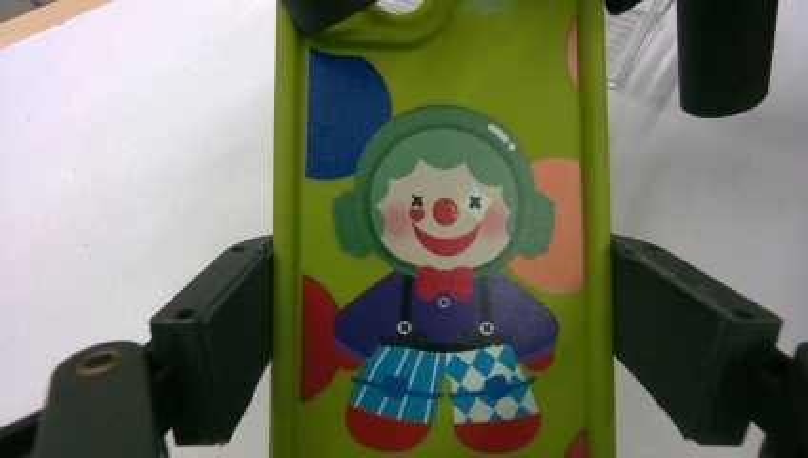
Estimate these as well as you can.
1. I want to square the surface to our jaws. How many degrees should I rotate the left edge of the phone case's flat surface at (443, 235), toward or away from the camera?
0°
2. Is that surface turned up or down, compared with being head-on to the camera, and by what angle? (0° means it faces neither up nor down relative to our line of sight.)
up by 4°
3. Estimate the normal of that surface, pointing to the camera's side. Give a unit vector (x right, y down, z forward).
(0.01, -0.09, -1.00)
